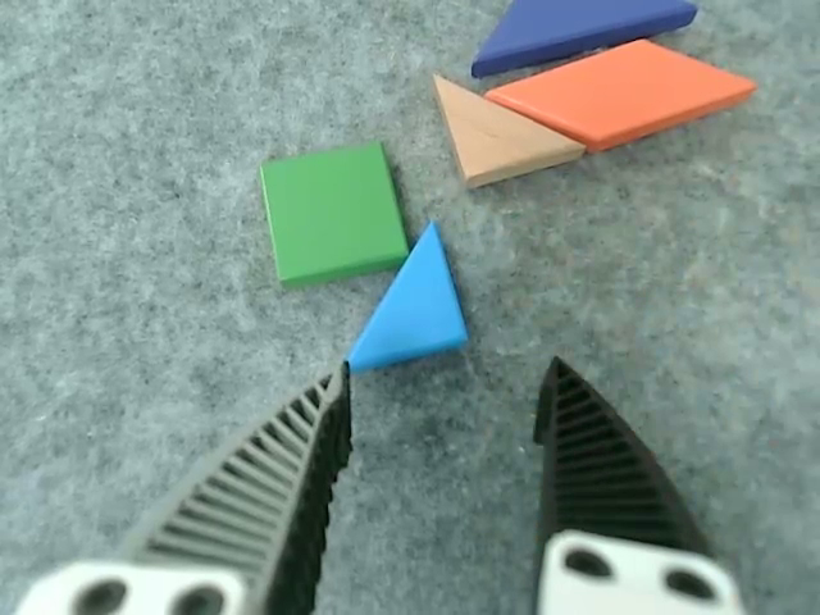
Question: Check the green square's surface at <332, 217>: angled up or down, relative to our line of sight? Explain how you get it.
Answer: Normal (right, down, forward): [0.06, -0.23, -0.97]
Result: up

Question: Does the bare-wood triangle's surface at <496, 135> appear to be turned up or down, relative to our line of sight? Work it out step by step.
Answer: Normal (right, down, forward): [0.01, -0.32, -0.95]
Result: up

